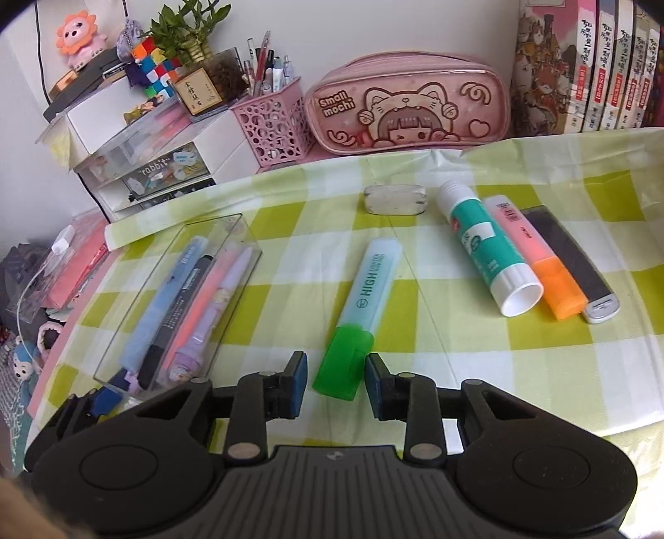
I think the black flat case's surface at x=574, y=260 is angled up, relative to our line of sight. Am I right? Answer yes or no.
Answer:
yes
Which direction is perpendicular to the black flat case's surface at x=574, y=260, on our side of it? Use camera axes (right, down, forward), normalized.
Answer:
[-0.28, -0.68, -0.68]
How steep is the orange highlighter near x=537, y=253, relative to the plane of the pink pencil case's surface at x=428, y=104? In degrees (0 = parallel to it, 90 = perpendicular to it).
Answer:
76 degrees
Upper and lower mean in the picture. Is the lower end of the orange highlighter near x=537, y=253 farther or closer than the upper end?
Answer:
closer
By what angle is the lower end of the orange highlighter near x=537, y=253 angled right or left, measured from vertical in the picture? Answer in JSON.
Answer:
{"direction": "right", "degrees": 34}
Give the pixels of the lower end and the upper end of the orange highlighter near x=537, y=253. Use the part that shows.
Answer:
x=576, y=316 and x=491, y=193
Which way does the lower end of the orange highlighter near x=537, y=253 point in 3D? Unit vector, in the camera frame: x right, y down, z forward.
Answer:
[0.10, 0.71, -0.69]
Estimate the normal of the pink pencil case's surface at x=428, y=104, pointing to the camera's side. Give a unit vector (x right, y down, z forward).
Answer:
[-0.14, 0.69, -0.71]
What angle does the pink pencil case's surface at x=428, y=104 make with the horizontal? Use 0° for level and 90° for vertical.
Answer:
86 degrees
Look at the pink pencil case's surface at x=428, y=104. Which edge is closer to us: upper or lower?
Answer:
the upper edge
